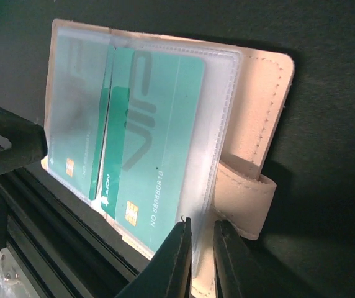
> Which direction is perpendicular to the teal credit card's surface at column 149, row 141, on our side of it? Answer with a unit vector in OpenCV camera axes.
(-0.63, 0.10, -0.77)
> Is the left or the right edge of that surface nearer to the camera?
The right edge.
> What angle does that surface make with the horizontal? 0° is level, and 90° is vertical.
2 deg.
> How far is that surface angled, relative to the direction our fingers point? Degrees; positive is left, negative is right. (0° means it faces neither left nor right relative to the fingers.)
35
